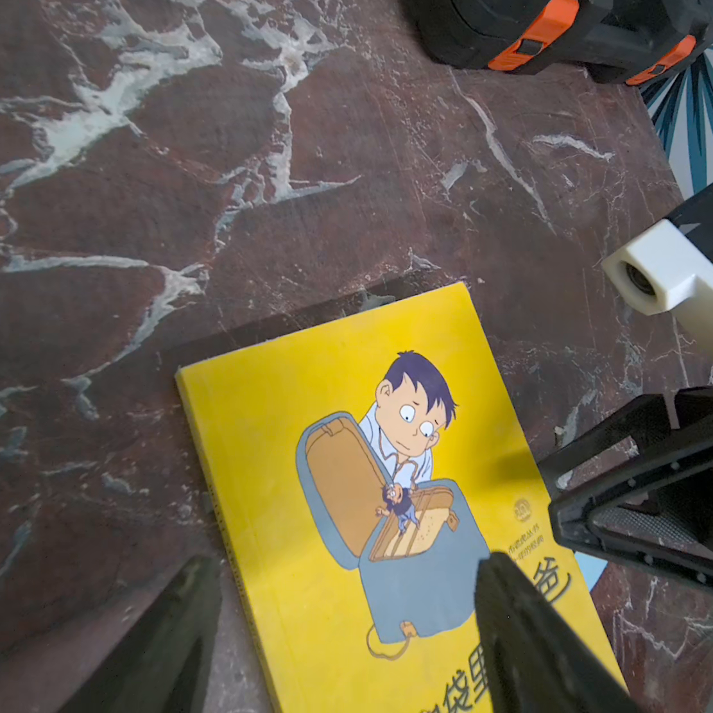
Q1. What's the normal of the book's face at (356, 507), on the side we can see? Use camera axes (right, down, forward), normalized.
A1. [0.48, -0.18, -0.86]

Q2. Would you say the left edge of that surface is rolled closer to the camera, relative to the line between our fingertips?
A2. yes

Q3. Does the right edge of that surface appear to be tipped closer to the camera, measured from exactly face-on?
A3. no

